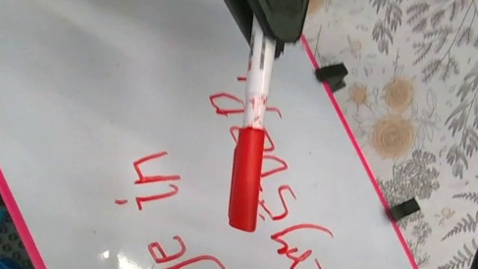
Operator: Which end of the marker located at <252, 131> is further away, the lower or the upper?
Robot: the upper end
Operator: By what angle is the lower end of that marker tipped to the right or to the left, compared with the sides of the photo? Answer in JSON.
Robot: {"direction": "left", "degrees": 8}
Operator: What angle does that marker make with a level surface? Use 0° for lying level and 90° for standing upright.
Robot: 4 degrees
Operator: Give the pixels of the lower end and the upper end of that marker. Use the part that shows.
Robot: <238, 230> and <267, 20>
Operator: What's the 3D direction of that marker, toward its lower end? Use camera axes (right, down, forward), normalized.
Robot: [-0.13, 0.97, -0.23]
